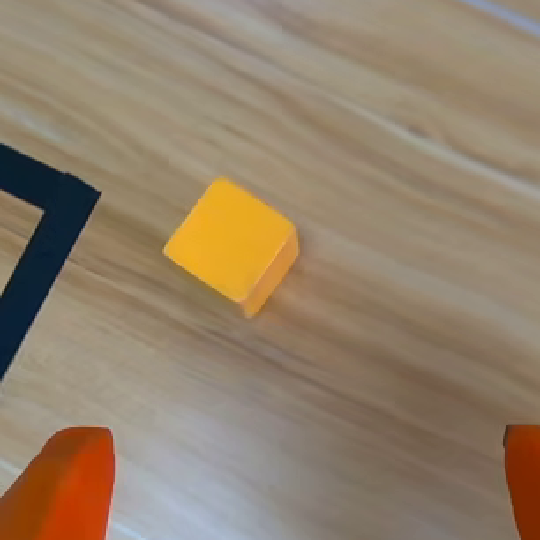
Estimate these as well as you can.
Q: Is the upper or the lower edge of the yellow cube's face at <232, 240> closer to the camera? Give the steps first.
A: Normal (right, down, forward): [-0.04, -0.23, -0.97]
Result: the lower edge
